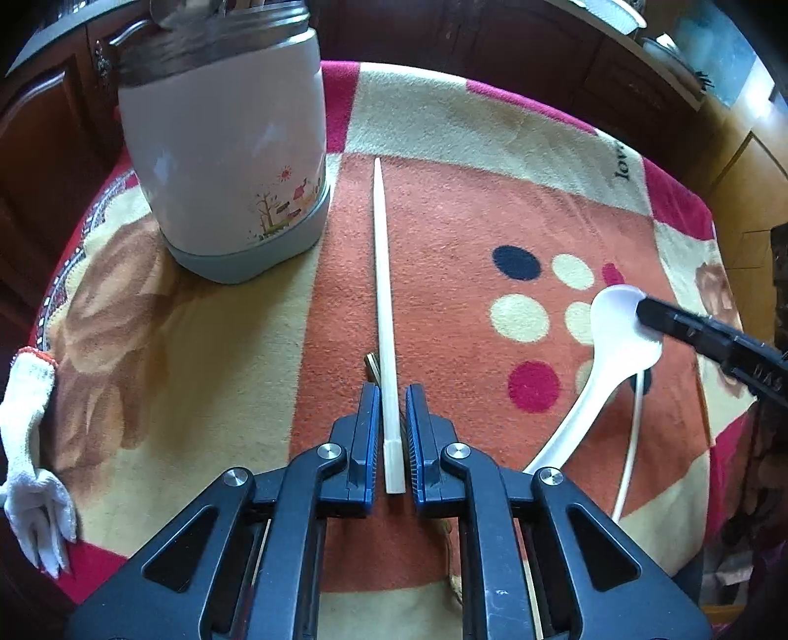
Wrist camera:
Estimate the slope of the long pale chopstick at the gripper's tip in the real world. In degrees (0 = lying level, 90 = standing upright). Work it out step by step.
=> Ends: lower (x=395, y=494); upper (x=376, y=157)
Axis, upper to lower (right, down, forward): [0.06, 0.88, -0.47]
Up: [0.15, -0.44, -0.88]
Result: 2°
